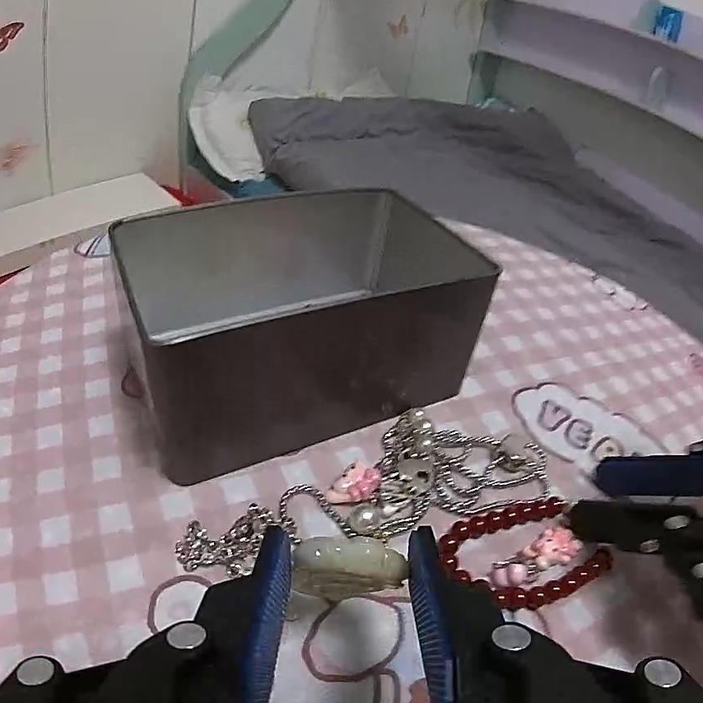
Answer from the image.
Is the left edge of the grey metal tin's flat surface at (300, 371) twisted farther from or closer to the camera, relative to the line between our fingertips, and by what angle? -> closer by 29°
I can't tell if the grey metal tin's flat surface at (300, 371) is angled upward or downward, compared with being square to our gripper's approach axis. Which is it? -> down
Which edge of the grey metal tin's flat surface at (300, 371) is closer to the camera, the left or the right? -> left
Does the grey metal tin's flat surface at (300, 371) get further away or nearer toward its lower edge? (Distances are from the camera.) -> further away
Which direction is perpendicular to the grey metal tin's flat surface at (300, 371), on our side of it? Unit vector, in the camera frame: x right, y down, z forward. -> [0.49, 0.59, -0.64]
